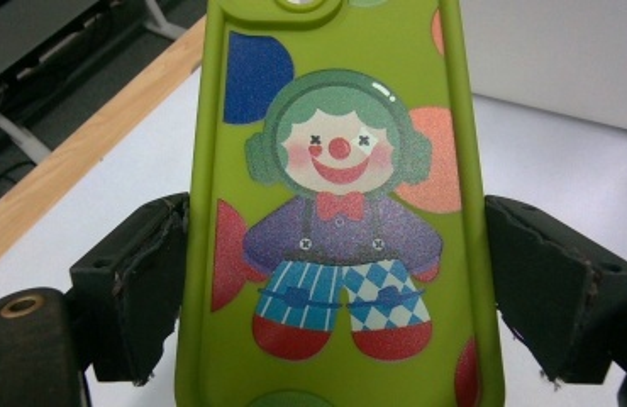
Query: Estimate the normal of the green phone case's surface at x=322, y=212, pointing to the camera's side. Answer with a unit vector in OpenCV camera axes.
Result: (0.03, -0.24, -0.97)
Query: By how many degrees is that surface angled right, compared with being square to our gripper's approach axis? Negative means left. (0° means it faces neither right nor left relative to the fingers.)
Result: 0
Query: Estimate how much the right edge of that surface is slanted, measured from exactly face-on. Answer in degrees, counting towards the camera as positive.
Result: -3
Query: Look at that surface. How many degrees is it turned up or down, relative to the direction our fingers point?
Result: up by 31°
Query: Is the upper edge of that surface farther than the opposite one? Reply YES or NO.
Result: YES
